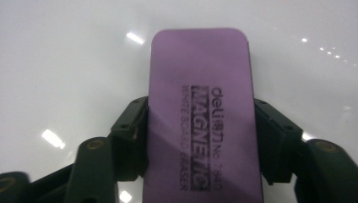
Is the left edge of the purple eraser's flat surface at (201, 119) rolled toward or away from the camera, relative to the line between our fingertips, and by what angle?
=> 4° away
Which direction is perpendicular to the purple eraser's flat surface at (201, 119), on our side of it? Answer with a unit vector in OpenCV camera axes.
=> (-0.06, -0.22, -0.97)
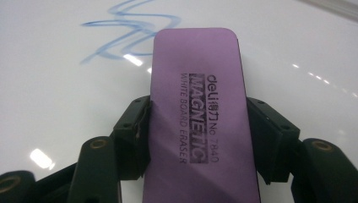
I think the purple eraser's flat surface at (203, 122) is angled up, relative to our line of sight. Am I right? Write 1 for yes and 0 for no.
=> 1
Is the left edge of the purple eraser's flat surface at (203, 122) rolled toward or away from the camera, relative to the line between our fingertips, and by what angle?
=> 4° away
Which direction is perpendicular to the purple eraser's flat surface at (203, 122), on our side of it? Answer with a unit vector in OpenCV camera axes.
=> (-0.05, -0.36, -0.93)
